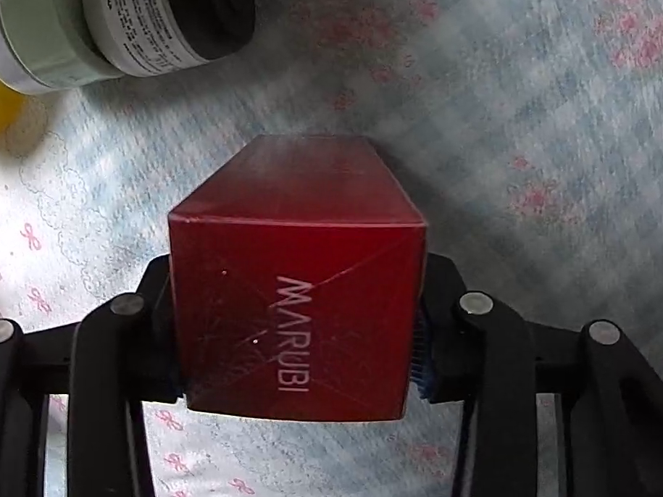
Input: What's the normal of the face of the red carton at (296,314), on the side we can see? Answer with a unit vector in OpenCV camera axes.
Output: (0.00, 0.35, -0.94)
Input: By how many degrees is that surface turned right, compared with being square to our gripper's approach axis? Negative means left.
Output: -5
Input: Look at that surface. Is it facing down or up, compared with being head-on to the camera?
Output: Down
